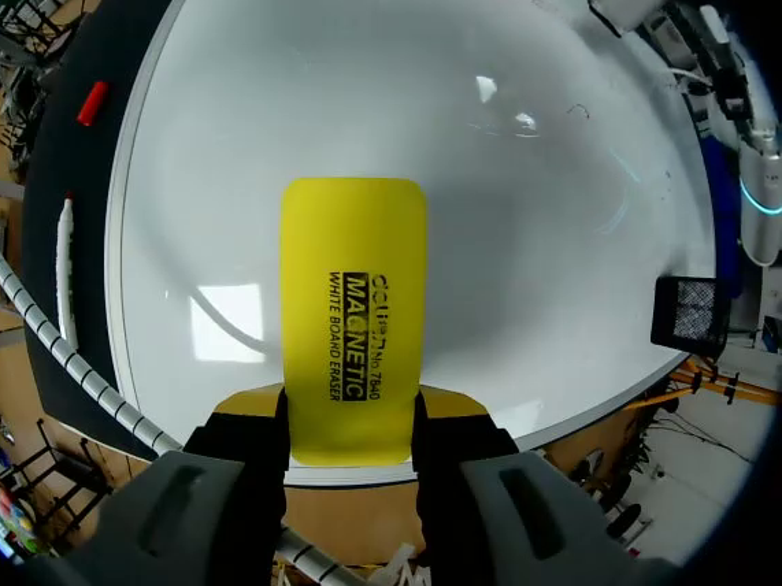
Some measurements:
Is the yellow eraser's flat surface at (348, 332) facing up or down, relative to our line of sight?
Down

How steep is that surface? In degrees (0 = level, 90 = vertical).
2 degrees

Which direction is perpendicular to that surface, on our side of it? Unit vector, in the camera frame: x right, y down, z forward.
[0.18, 0.12, -0.98]

